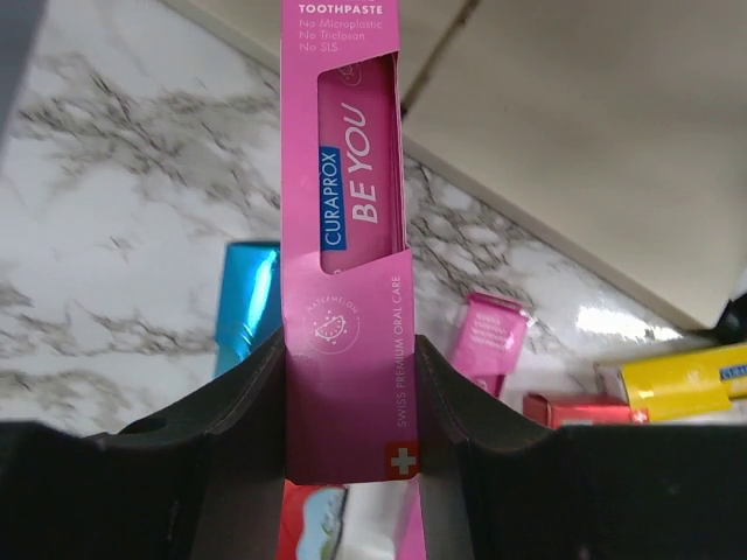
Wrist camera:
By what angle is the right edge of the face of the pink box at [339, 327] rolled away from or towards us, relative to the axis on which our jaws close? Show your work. Normal (right, down, forward): [0.06, -0.13, -0.99]
Line between the fingertips: [1.00, 0.00, -0.01]
Result: 4 degrees away from us
